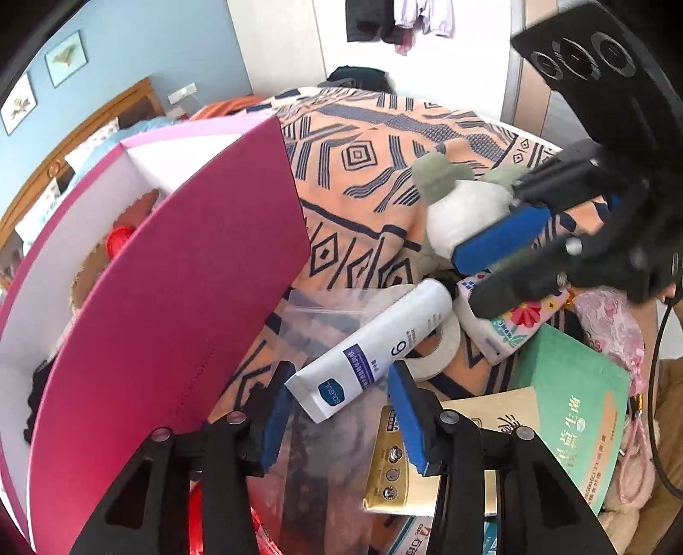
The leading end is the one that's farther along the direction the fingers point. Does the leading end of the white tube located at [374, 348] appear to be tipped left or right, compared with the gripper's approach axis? right
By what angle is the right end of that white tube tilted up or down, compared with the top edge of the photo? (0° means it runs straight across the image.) 39° up
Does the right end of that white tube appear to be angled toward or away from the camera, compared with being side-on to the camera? away from the camera
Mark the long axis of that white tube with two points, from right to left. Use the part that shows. [446, 288] and [300, 404]
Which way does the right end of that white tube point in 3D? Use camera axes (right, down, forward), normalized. x=0.79, y=-0.51, z=0.34
